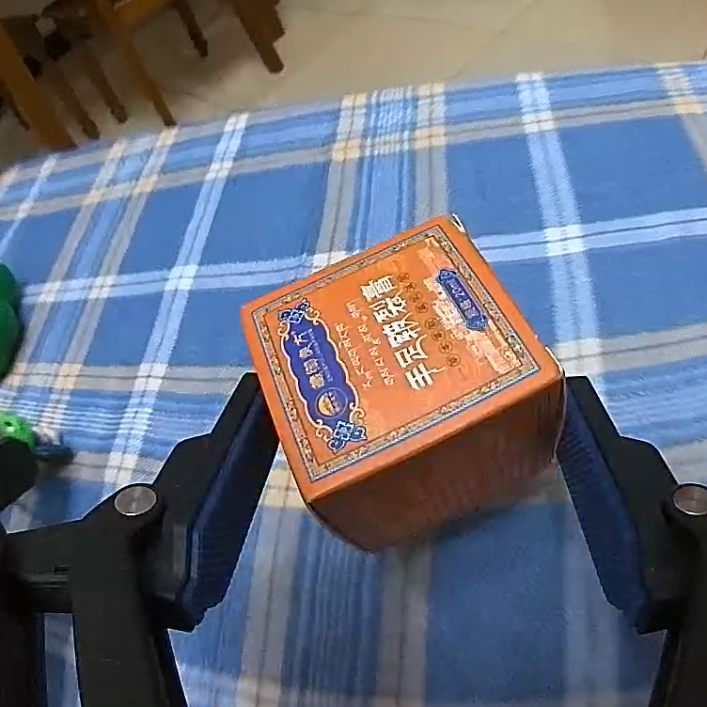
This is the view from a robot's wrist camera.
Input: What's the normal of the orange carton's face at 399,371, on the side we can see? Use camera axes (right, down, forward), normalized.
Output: (-0.26, -0.47, -0.84)
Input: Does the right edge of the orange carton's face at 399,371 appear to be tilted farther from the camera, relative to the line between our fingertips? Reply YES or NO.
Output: NO
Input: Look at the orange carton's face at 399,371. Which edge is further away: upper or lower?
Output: upper
